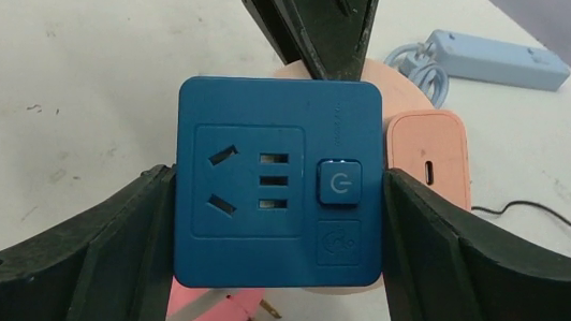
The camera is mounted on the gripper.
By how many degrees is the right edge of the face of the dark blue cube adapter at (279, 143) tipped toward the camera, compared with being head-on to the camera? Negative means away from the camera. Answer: -4
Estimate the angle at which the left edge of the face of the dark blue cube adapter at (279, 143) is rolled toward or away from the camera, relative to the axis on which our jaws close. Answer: toward the camera by 5 degrees
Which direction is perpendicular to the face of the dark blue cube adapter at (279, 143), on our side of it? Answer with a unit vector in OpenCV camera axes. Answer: x=0.08, y=0.01, z=-1.00
